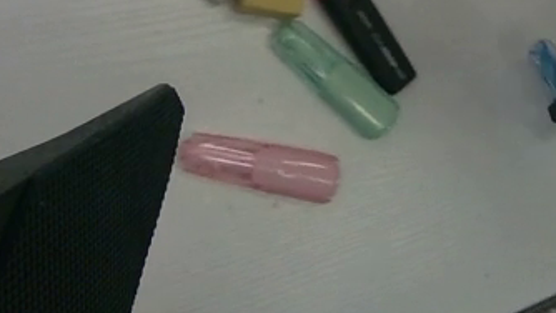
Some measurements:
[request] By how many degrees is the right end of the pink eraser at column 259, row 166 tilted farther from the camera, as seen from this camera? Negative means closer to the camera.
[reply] 12
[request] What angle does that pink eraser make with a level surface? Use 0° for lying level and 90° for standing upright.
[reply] 3°.
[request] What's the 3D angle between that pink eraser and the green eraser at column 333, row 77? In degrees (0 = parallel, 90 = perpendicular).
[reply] 30°.
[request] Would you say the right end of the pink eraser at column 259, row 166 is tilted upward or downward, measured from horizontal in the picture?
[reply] Downward.
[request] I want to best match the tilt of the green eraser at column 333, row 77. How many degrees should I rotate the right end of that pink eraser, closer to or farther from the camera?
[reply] Turn it closer to the camera by 3°.
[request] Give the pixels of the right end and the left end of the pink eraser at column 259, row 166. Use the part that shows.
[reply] column 338, row 182 and column 177, row 150
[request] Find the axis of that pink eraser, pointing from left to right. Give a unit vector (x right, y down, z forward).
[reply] x=0.95, y=0.21, z=0.22
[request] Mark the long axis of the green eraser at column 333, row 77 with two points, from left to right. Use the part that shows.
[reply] column 278, row 24 and column 387, row 131
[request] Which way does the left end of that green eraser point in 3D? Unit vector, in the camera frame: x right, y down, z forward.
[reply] x=-0.72, y=-0.67, z=-0.16
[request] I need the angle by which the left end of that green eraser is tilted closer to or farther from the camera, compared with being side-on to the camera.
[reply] Closer to the camera by 8°.
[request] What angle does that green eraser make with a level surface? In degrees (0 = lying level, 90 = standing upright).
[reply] 4°.
